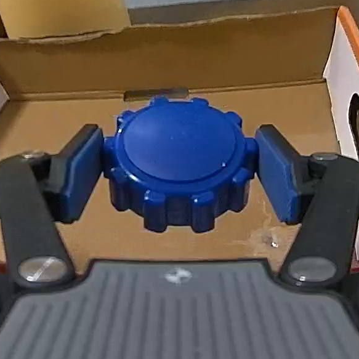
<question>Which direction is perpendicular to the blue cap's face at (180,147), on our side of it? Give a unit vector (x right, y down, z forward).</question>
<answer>x=0.04, y=-0.56, z=-0.83</answer>
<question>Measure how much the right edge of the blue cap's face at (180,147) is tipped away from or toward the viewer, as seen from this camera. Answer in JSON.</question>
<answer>{"direction": "away", "degrees": 3}</answer>
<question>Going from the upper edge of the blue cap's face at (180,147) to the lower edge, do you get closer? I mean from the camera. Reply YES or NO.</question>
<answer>YES</answer>
